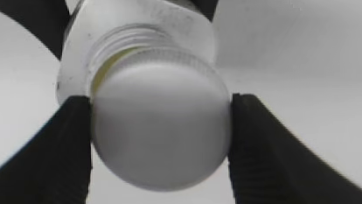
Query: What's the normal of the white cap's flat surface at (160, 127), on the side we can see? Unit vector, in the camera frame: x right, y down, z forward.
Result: x=-0.01, y=0.34, z=-0.94
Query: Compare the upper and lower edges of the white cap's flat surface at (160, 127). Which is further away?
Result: The lower edge
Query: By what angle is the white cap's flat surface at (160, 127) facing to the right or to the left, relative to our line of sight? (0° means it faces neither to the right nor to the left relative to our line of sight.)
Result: 3 deg to the left
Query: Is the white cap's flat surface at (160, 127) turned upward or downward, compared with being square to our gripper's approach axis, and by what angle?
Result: 13 deg upward
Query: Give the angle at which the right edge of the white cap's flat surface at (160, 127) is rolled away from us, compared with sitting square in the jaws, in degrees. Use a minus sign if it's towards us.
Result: -4
